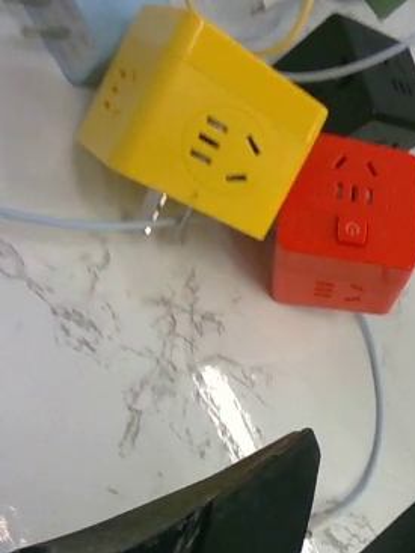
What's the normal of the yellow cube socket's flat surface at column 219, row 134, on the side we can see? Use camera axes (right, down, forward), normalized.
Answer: x=0.29, y=0.31, z=-0.91
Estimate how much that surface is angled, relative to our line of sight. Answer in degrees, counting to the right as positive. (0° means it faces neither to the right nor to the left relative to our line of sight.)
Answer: 18
